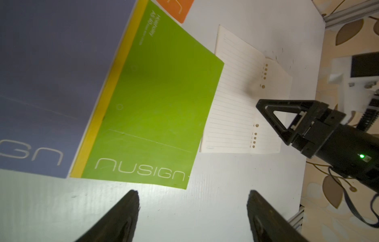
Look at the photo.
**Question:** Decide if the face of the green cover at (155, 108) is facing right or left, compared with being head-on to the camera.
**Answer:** Right.

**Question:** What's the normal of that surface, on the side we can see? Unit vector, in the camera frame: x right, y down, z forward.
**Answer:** (0.52, 0.11, -0.85)

